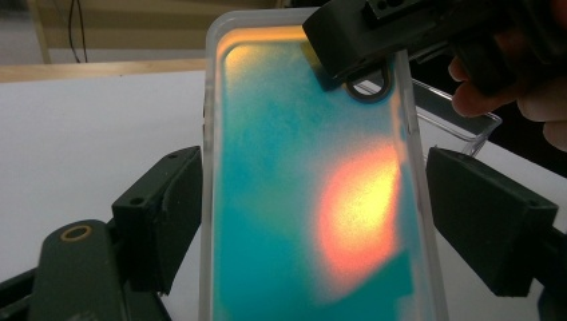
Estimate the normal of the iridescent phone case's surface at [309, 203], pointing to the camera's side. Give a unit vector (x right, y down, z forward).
x=-0.06, y=-0.23, z=-0.97

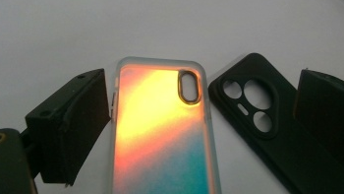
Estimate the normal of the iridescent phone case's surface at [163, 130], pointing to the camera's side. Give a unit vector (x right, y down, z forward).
x=0.20, y=-0.39, z=-0.90

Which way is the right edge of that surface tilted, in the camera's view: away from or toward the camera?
away

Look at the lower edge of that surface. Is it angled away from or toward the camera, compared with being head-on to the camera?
toward

